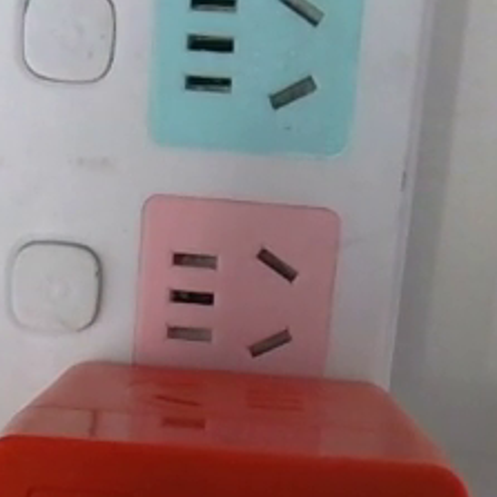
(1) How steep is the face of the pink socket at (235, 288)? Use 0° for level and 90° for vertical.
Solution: 1°.
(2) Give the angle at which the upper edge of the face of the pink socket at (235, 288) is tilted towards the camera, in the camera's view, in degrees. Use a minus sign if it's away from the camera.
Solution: 3
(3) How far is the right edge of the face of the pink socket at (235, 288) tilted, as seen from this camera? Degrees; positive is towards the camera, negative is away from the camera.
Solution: 0
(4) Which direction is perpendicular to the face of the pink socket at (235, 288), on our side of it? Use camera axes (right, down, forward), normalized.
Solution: [0.01, 0.01, -1.00]
